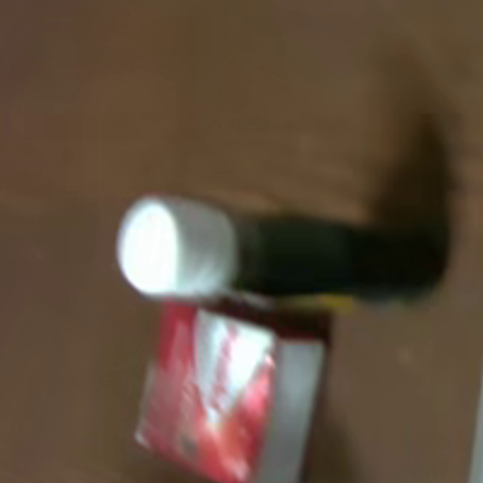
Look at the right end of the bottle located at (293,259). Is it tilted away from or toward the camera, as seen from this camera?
Away from the camera.
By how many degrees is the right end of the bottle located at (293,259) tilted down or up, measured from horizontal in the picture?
Down by 5 degrees.
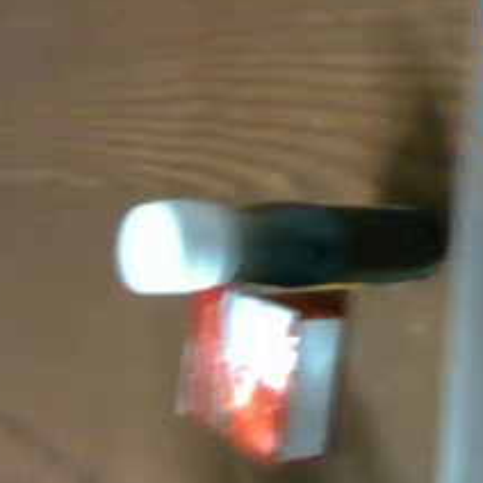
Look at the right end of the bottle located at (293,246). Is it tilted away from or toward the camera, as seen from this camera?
Away from the camera.
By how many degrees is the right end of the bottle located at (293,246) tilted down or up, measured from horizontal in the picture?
Up by 1 degree.
